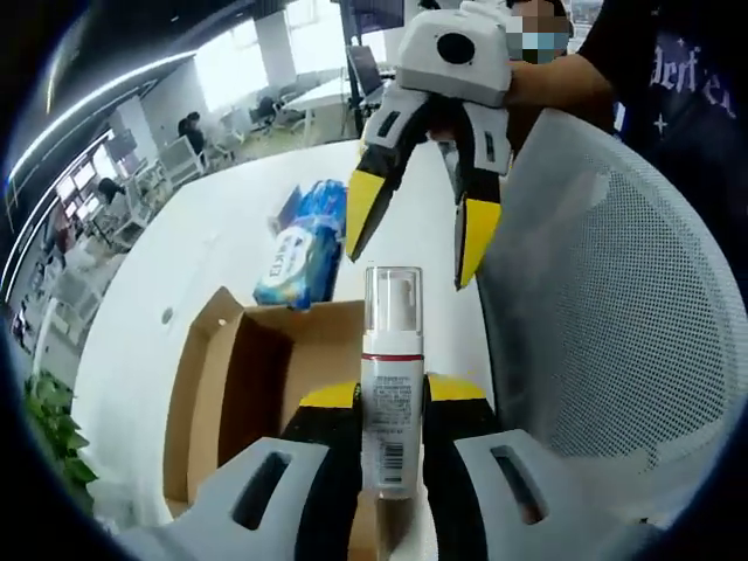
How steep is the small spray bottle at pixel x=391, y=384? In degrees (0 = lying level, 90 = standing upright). 24°.
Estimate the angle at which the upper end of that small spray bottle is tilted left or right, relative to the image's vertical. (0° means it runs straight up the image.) 1° right.
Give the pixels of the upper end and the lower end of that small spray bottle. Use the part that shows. x=392, y=267 and x=389, y=498
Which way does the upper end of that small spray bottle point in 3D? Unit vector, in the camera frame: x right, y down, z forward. x=0.02, y=-0.97, z=0.23
